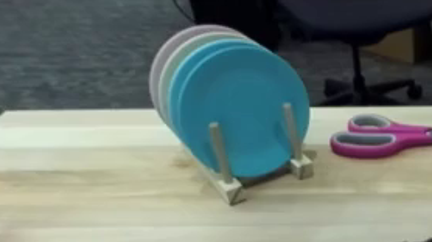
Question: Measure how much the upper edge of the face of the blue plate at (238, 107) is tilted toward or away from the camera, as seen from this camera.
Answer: 10 degrees toward.

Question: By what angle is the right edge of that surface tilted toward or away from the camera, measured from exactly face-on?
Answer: 20 degrees away.

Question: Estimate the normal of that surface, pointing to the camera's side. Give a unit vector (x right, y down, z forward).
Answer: (0.31, 0.18, -0.93)

